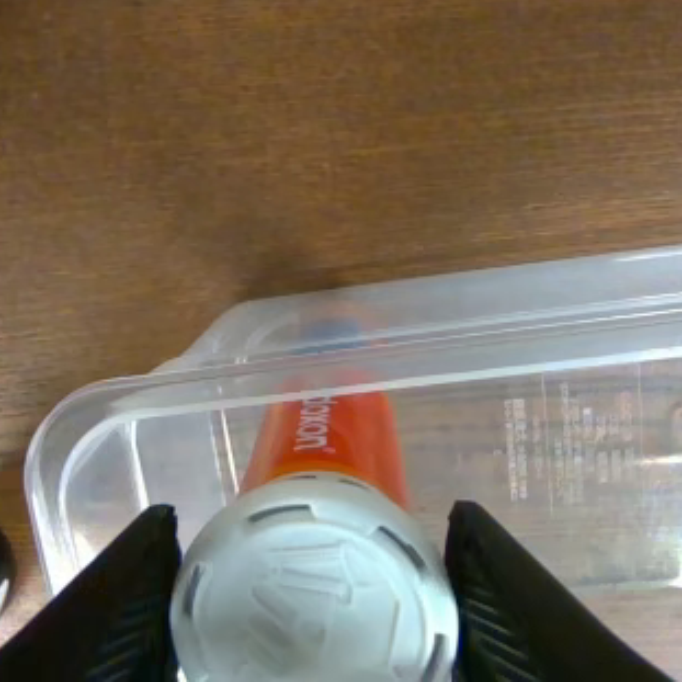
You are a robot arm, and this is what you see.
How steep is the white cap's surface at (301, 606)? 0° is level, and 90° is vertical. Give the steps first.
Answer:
Normal (right, down, forward): x=-0.04, y=0.03, z=-1.00
Up: x=-0.05, y=0.29, z=-0.96
Result: 15°
